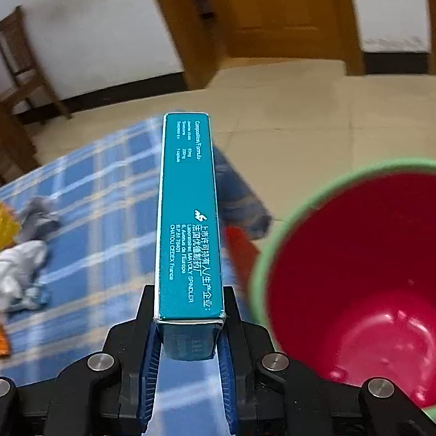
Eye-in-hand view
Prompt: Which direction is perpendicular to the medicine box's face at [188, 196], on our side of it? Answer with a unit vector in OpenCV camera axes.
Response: x=0.05, y=-0.57, z=-0.82

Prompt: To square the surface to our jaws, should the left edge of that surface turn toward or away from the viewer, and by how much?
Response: Turn it toward the viewer by 1°.

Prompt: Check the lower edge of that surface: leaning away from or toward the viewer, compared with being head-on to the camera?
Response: Toward the viewer.

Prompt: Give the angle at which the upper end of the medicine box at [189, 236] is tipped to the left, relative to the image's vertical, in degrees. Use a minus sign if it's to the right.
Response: 2

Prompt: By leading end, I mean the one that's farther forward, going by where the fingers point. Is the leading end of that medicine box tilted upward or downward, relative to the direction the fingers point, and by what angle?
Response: Upward by 41°.

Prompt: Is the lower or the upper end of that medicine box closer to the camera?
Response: The lower end.

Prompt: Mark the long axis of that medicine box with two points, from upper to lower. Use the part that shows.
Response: [186, 112] and [193, 360]

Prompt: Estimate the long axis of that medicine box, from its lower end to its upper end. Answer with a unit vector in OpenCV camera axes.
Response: x=-0.07, y=-0.84, z=0.53

